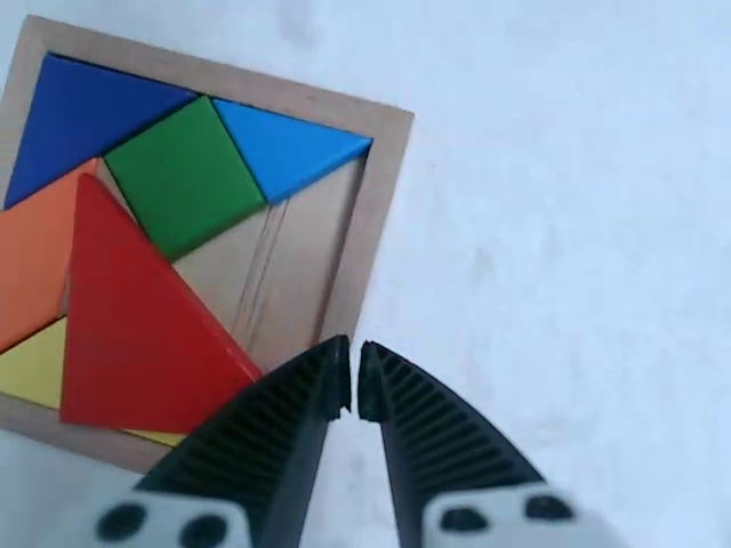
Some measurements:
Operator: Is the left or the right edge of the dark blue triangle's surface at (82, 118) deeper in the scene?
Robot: The left edge.
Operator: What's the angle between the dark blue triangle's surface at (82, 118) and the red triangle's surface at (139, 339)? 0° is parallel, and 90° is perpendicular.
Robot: 2°.
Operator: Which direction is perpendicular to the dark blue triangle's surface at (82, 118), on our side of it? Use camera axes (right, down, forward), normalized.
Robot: [-0.12, -0.03, -0.99]
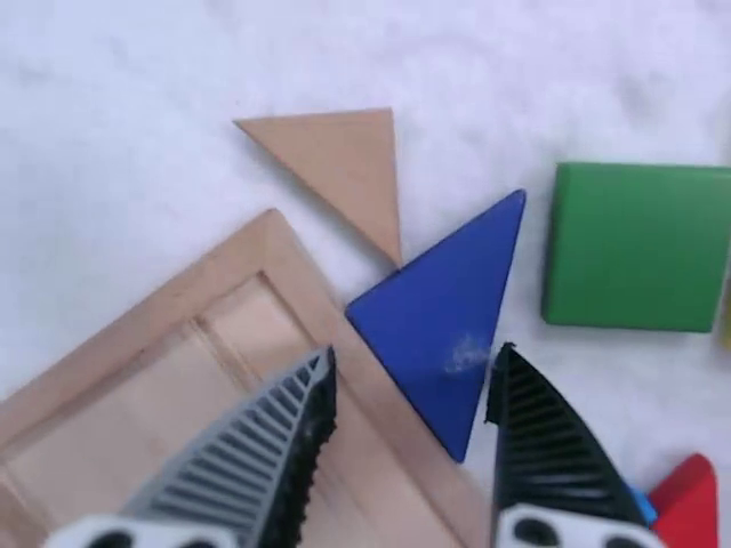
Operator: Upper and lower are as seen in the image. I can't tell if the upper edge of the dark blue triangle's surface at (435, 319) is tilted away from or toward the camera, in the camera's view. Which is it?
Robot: Toward the camera.
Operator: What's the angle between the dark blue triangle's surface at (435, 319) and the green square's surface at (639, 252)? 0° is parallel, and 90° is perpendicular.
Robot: 1°.
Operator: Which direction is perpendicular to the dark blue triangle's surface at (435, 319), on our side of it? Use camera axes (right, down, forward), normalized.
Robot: [-0.18, 0.15, -0.97]
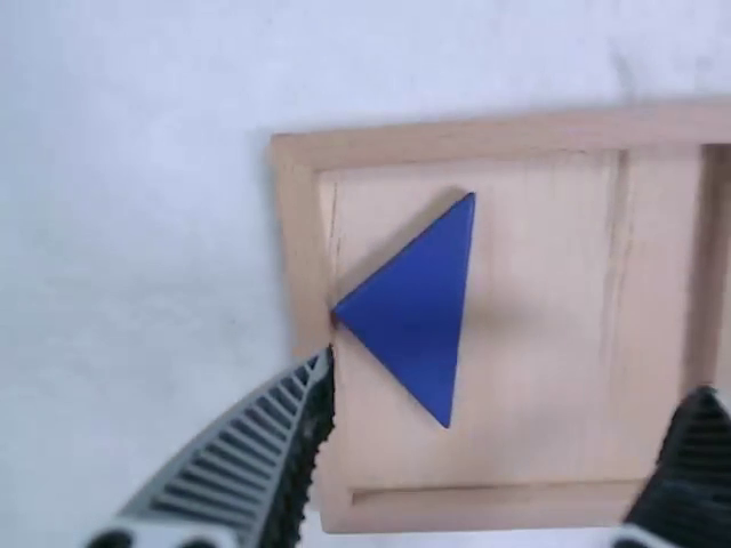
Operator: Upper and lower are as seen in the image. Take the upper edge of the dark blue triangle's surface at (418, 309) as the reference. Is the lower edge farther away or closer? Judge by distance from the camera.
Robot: Farther away.
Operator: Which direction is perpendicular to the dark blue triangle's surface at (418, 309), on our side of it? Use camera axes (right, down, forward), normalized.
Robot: [-0.10, 0.25, -0.96]
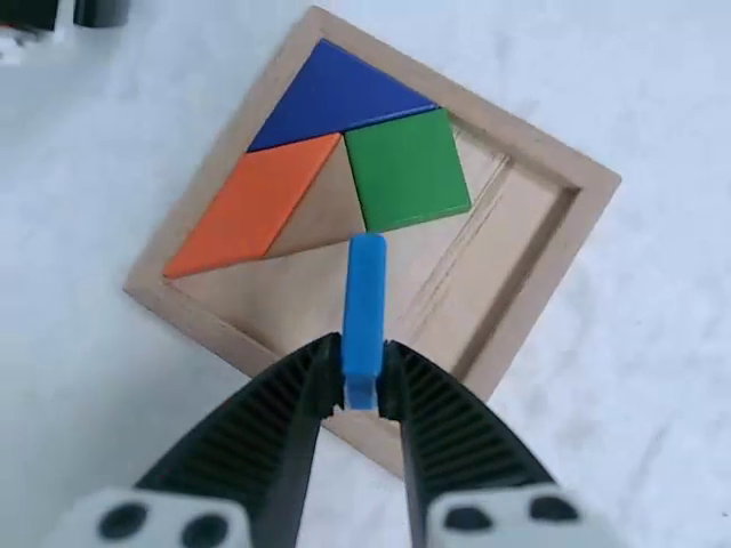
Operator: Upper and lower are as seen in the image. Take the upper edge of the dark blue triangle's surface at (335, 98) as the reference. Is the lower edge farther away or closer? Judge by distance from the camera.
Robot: Closer.
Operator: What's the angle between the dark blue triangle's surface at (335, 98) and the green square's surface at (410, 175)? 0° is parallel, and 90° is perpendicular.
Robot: 3°.
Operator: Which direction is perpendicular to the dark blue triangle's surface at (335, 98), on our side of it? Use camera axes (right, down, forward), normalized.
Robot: [-0.10, -0.14, -0.99]
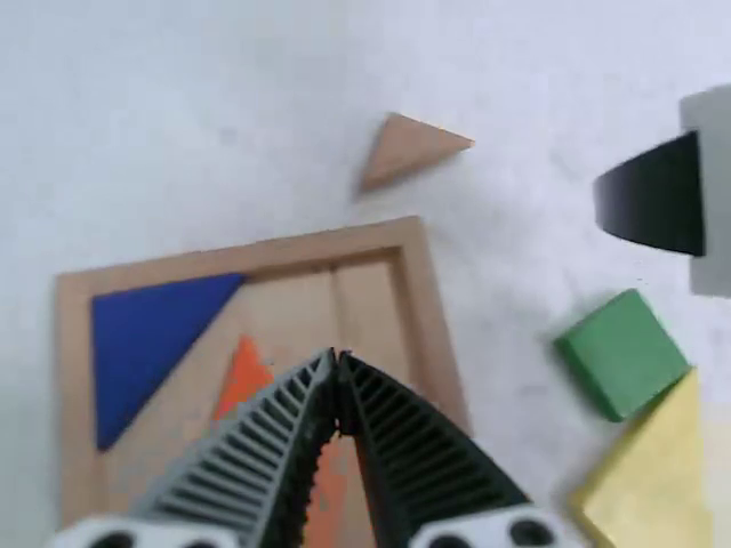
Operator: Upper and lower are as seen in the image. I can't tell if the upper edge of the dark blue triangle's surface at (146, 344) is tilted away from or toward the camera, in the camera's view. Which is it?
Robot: Away from the camera.
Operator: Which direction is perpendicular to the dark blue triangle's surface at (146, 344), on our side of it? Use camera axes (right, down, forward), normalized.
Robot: [0.12, -0.27, -0.95]
